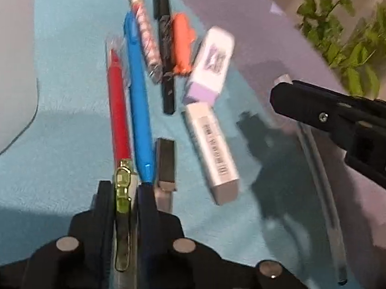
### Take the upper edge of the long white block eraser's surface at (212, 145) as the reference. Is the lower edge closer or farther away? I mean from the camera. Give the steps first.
Normal (right, down, forward): (0.20, -0.39, -0.90)
Result: closer

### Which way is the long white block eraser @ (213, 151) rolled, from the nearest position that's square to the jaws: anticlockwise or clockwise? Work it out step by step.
Ends: upper (194, 101); lower (231, 202)
Axis, lower to upper (right, down, forward): (-0.32, -0.90, 0.31)
Fingers: (-0.22, -0.35, 0.91)
Result: anticlockwise

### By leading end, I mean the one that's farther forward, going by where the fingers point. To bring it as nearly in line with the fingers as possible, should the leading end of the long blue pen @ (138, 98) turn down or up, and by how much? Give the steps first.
Ends: upper (130, 11); lower (145, 185)
Axis, lower to upper (right, down, forward): (-0.16, -0.91, 0.40)
Fingers: (-0.22, -0.35, 0.91)
Result: turn it 45° down

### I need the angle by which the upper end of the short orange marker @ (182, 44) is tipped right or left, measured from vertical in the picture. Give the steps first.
Ends: upper (181, 12); lower (183, 76)
Result: 2° left

